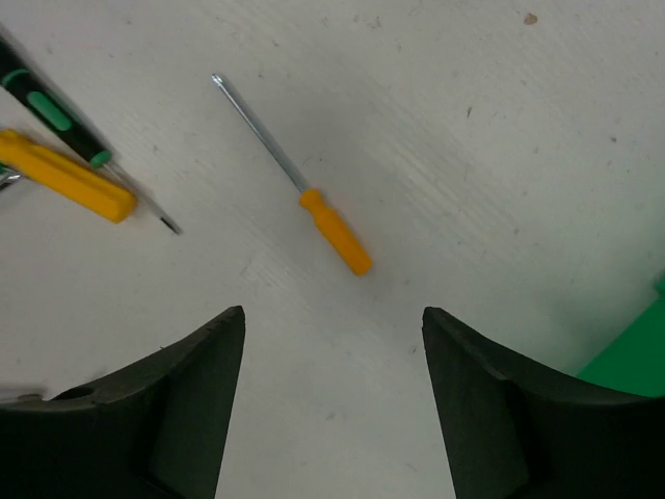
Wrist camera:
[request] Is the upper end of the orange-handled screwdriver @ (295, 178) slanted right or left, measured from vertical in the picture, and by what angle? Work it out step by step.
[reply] Ends: upper (215, 73); lower (367, 272)
Result: 37 degrees left
